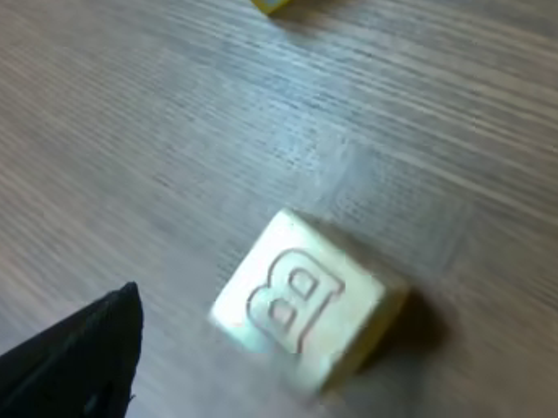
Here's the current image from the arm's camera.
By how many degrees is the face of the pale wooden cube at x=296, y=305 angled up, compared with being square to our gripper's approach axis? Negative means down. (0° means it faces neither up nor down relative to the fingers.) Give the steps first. Normal (right, down, forward): (-0.36, -0.14, -0.92)
Fingers: (0.15, -0.55, 0.82)
Result: 42
